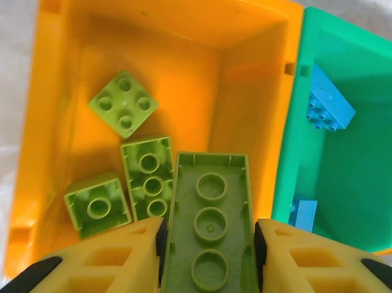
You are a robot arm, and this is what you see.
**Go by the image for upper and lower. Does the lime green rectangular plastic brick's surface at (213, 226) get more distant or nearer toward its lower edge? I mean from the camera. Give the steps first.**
Normal (right, down, forward): [0.04, -0.57, -0.82]
Result: Nearer.

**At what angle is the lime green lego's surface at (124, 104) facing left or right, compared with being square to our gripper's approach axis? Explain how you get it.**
Normal (right, down, forward): [0.42, 0.12, -0.90]
Fingers: [0.05, -0.48, 0.88]
Result: Right by 30 degrees.

